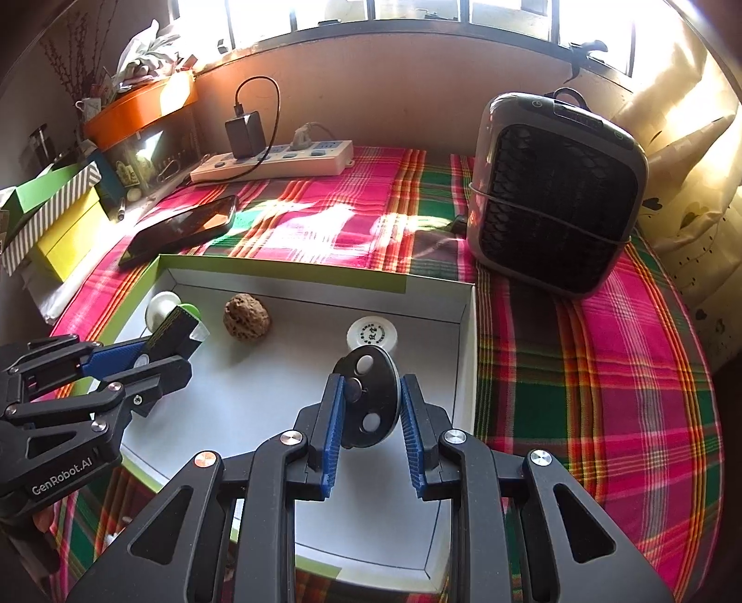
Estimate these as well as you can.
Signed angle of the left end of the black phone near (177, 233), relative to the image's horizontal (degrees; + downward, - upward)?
22
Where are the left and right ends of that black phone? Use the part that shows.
(116, 261) and (241, 210)
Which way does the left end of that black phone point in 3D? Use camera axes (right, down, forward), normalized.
(-0.96, 0.25, -0.16)
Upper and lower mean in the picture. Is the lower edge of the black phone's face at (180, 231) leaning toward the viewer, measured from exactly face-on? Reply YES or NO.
YES
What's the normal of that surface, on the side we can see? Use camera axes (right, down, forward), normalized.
(-0.05, -0.66, -0.75)
